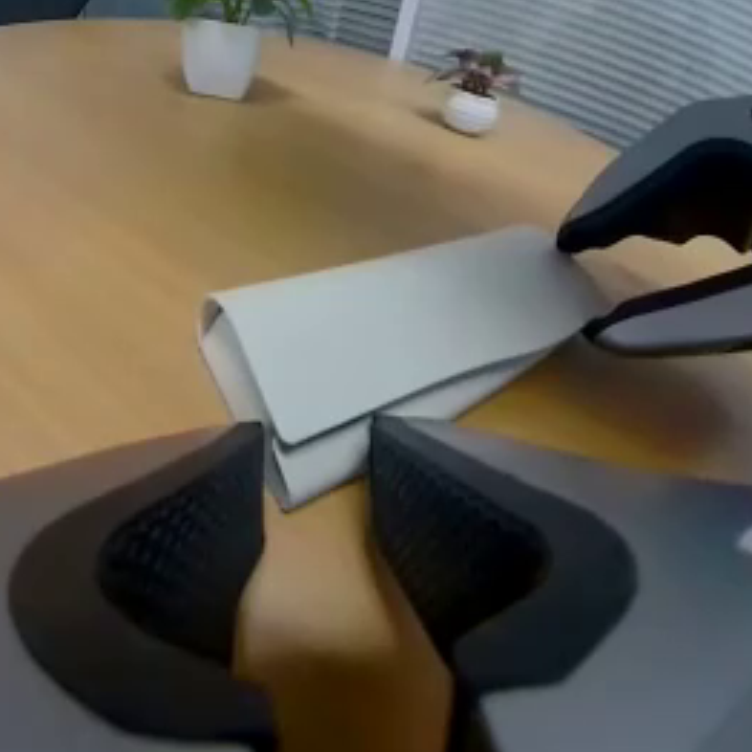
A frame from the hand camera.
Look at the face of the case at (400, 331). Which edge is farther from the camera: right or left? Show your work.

Normal (right, down, forward): [0.39, -0.40, -0.83]
Result: The right edge

